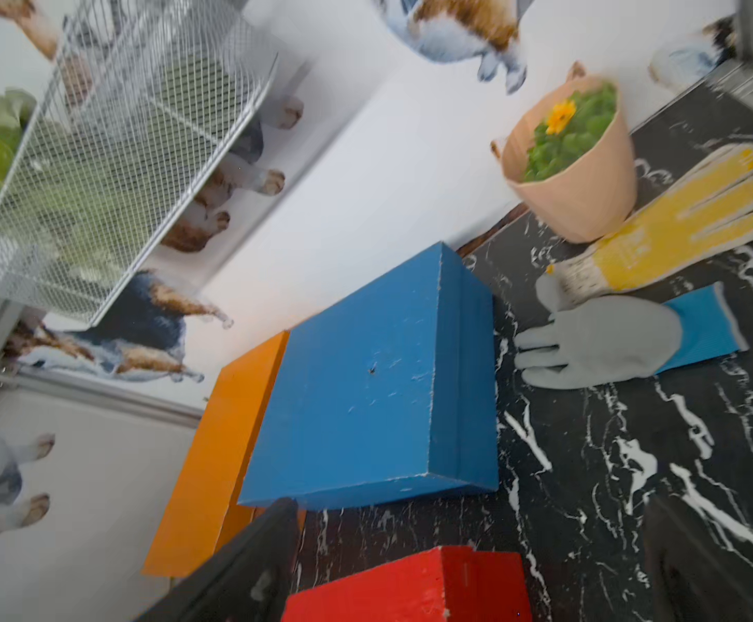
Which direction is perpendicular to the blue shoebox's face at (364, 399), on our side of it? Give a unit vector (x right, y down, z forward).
[-0.76, -0.44, -0.49]
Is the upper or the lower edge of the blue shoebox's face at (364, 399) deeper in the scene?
the upper edge
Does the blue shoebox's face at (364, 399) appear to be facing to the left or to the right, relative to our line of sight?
to the left
